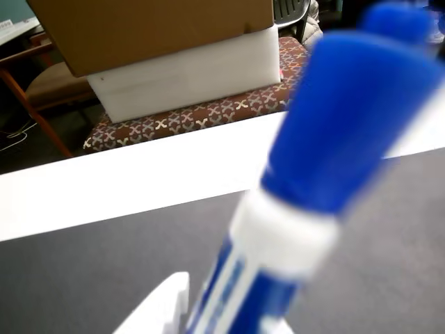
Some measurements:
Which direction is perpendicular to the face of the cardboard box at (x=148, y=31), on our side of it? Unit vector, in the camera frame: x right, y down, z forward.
(0.07, 0.67, -0.74)
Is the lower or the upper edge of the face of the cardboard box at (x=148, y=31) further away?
lower
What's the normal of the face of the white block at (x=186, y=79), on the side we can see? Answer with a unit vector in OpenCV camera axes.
(0.08, 0.68, -0.73)
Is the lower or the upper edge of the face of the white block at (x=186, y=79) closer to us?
upper
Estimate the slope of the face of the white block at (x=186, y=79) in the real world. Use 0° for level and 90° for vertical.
89°
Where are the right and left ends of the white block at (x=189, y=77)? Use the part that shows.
(x=280, y=52) and (x=97, y=103)
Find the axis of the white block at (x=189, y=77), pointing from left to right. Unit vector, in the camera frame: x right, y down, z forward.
(0.97, -0.23, -0.10)
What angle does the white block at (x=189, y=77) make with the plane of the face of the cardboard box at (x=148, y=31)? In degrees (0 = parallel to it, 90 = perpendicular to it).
0°
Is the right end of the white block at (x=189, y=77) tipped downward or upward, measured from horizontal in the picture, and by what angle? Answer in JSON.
{"direction": "up", "degrees": 16}
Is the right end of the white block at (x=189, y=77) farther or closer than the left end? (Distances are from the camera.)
closer
